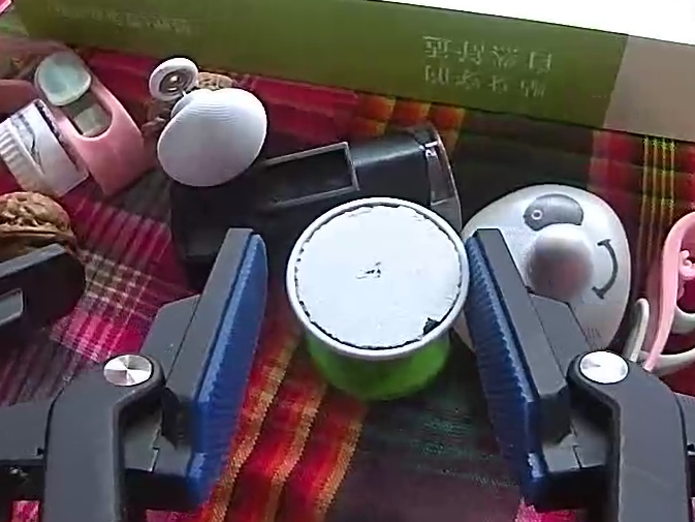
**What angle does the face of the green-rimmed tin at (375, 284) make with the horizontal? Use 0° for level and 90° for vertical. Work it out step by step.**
Normal (right, down, forward): [-0.13, -0.46, -0.88]
Up: [-0.11, -0.46, -0.88]
Result: 1°.

